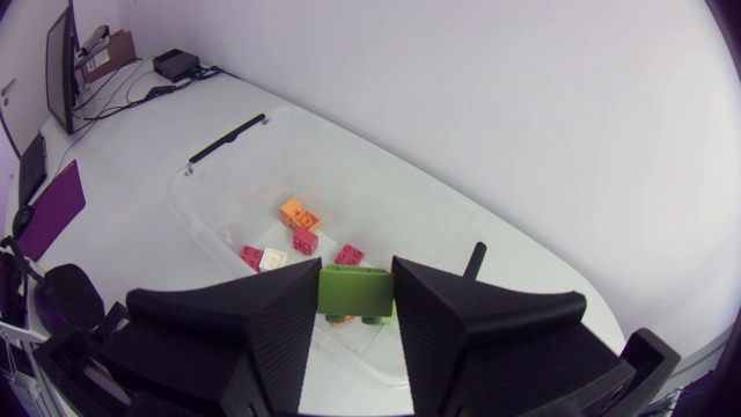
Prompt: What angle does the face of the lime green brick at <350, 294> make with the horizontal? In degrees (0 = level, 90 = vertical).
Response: 38 deg.

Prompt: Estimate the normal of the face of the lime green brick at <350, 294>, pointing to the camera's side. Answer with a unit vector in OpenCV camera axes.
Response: (0.07, 0.01, -1.00)

